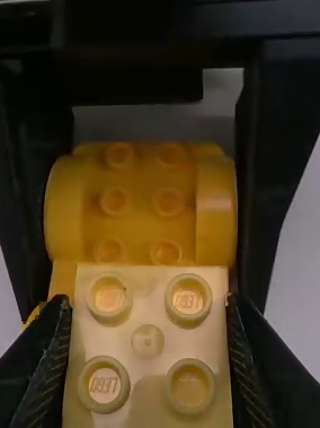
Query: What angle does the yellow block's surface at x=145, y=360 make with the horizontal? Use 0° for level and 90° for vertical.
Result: 1°
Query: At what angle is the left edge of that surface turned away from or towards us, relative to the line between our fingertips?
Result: away by 3°
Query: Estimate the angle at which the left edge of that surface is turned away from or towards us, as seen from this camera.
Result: away by 2°
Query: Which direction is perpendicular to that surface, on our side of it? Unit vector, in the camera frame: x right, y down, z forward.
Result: (-0.01, -0.38, -0.92)
